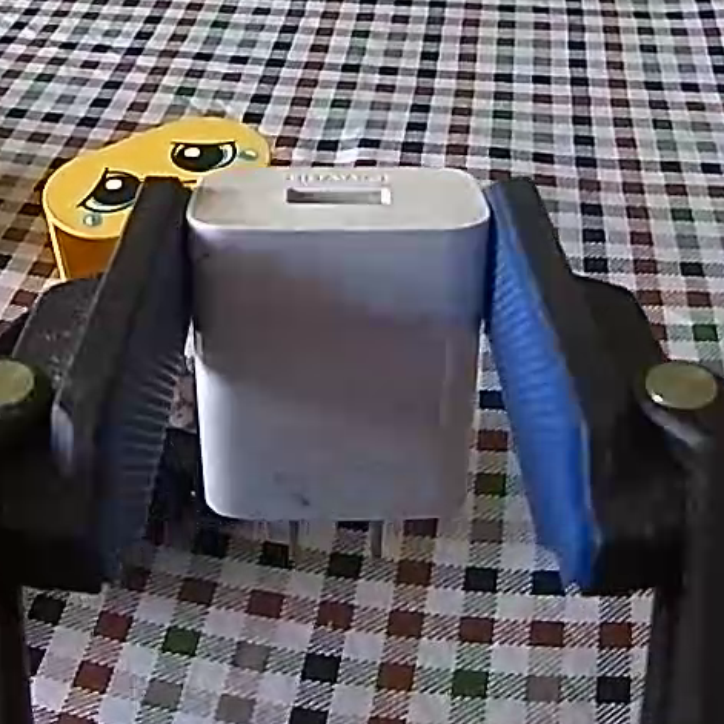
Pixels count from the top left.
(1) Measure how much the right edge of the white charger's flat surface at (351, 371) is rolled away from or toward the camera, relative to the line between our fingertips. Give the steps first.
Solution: Normal (right, down, forward): (0.03, 0.54, -0.84)
Line between the fingertips: (1.00, -0.01, 0.04)
Result: 0 degrees
